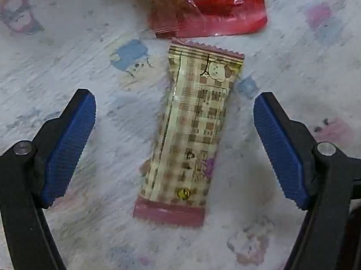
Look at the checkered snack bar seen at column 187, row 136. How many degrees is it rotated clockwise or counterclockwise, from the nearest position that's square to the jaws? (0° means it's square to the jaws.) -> Clockwise by 12°
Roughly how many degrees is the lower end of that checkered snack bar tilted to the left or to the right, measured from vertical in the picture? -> To the left by 12°
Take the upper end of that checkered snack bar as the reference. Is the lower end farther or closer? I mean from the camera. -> Farther
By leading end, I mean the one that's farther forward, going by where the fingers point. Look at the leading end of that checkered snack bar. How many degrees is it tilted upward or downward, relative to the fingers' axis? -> Upward by 63°
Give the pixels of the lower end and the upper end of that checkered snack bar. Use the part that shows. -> column 167, row 224 and column 205, row 45
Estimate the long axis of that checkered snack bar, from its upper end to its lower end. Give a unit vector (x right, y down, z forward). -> [-0.19, 0.96, 0.19]
